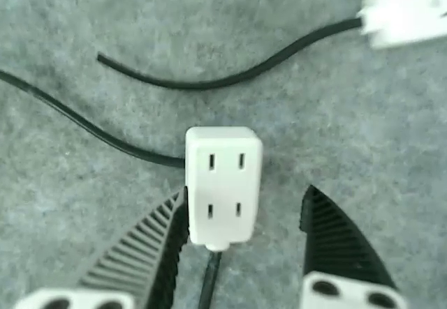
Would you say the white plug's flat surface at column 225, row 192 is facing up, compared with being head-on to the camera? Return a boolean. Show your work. Normal (right, down, forward): (0.12, 0.29, -0.95)
Result: false
